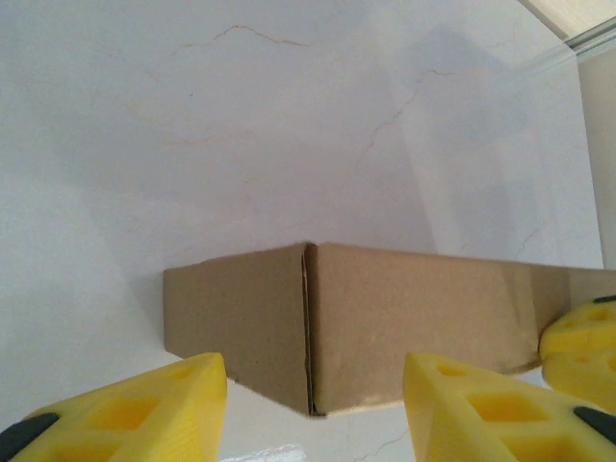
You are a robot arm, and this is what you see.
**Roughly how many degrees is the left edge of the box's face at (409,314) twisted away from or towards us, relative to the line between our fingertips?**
36 deg towards

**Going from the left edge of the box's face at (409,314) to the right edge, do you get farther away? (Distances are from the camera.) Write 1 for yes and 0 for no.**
1

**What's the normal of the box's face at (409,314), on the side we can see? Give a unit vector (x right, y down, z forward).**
(0.58, -0.14, -0.80)

